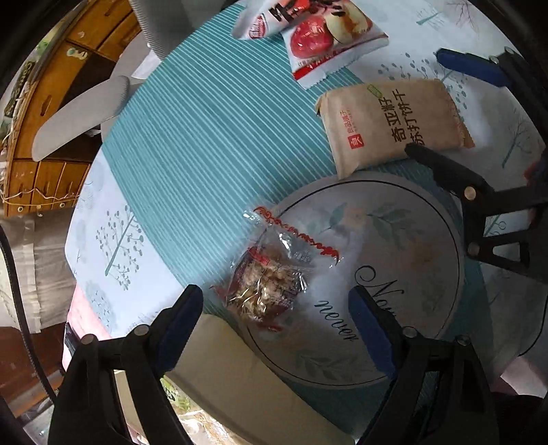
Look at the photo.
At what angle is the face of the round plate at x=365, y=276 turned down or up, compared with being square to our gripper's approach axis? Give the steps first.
Normal (right, down, forward): [-0.18, 0.10, -0.98]
Fingers: [-0.02, -0.22, 0.98]
Result: 6° up

